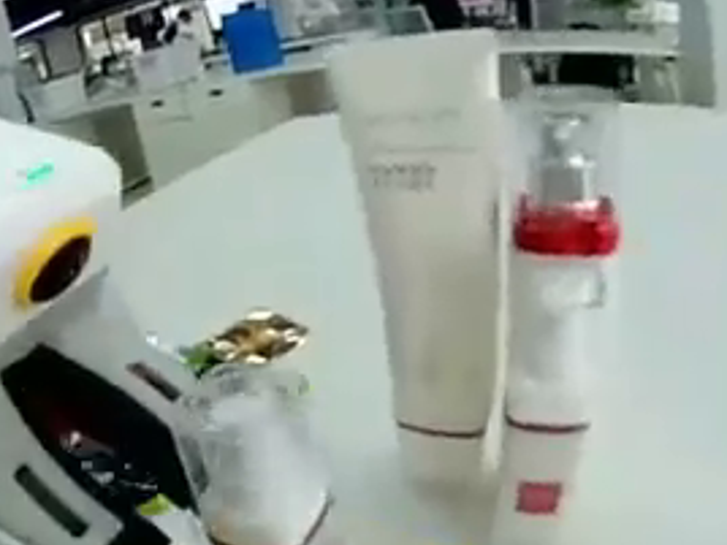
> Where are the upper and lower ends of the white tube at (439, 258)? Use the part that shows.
(406, 37) and (446, 481)
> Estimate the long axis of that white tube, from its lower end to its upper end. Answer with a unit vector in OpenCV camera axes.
[-0.13, -0.92, -0.37]
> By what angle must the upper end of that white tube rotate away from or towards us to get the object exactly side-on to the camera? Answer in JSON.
{"turn": "away", "degrees": 25}
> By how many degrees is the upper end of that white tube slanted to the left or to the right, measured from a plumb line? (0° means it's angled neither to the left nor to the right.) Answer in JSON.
{"direction": "left", "degrees": 1}
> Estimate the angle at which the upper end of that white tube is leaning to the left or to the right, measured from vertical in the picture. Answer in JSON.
{"direction": "left", "degrees": 5}
